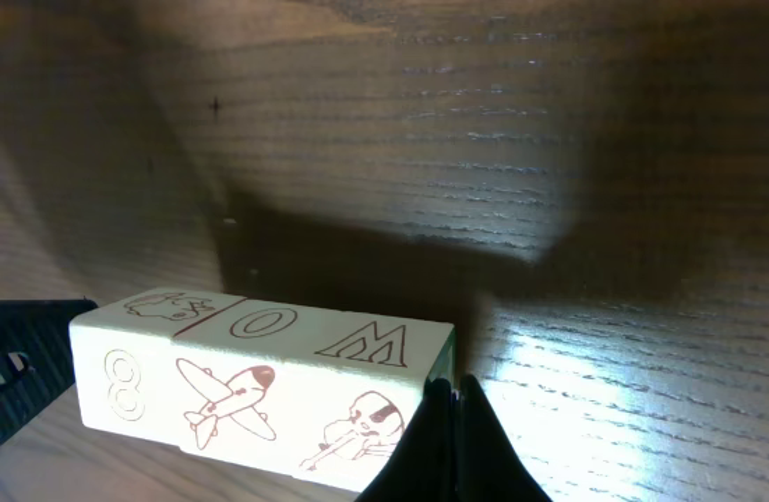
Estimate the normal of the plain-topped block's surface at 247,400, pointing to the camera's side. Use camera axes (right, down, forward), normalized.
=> x=-0.37, y=0.19, z=-0.91
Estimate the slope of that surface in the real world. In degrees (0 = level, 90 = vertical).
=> 8 degrees.
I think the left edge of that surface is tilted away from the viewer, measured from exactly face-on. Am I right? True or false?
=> True.
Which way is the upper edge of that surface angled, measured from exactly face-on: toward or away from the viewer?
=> Toward.
